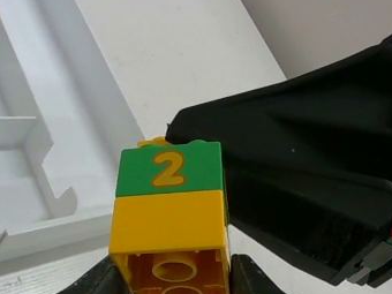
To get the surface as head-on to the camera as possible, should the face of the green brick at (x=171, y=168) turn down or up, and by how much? turn it down by 41°
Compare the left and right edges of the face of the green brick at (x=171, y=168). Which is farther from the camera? left
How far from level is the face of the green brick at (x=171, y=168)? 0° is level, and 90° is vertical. 45°
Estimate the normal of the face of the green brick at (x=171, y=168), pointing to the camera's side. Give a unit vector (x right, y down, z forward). x=-0.13, y=-0.68, z=-0.72
